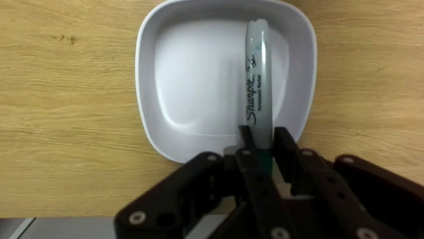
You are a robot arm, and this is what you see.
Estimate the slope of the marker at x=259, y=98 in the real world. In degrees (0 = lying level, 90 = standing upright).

23°

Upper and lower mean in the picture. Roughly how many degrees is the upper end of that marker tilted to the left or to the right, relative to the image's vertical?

to the left by 3°

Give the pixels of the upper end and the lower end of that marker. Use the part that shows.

x=255, y=19 and x=263, y=173

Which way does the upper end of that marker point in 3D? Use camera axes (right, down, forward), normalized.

x=-0.05, y=-1.00, z=0.00

